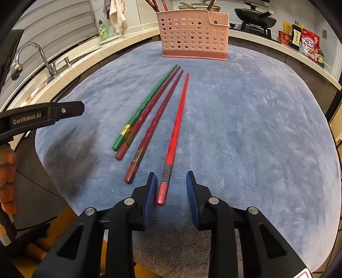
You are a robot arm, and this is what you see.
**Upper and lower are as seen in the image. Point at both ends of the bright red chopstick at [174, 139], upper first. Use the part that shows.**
[188, 73] and [160, 206]

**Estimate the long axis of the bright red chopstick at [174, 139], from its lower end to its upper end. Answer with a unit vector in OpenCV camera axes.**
[0.18, -0.79, 0.59]

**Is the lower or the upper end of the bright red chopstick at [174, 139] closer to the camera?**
Lower.

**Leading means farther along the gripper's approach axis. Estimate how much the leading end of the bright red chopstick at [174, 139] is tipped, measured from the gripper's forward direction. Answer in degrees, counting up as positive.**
41

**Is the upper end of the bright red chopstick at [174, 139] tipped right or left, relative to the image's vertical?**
Right.

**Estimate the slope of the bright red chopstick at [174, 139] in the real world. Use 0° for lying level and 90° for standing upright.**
1 degree.

